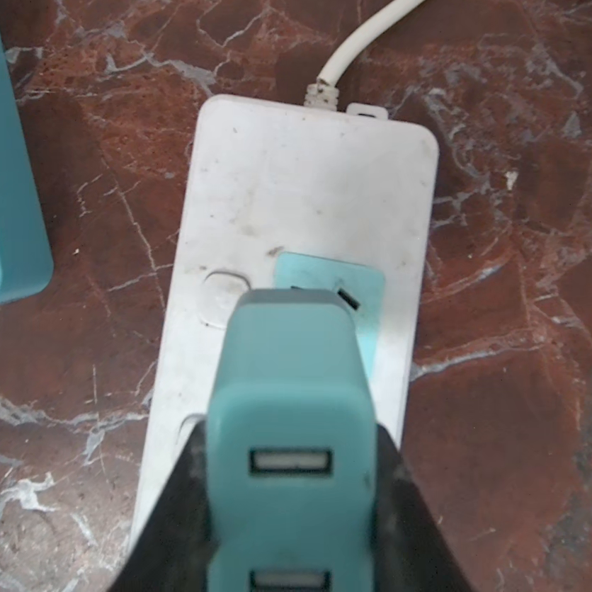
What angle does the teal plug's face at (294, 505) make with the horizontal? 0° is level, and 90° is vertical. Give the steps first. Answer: Normal (right, down, forward): x=0.02, y=0.31, z=-0.95
Up: x=-0.03, y=0.16, z=-0.99
Result: 10 deg
